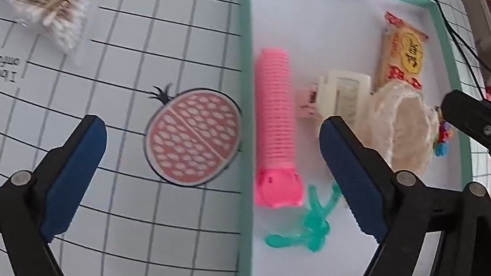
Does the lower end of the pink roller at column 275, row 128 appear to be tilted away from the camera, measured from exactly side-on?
No.

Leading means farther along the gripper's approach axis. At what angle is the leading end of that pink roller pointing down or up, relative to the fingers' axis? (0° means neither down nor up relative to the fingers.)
46 degrees up.

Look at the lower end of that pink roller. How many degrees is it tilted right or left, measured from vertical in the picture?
1 degree right.

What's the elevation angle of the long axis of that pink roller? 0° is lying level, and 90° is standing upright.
2 degrees.

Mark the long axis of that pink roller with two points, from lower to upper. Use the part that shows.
column 275, row 208 and column 271, row 47

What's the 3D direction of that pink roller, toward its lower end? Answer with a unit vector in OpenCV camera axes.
x=0.00, y=0.99, z=-0.16

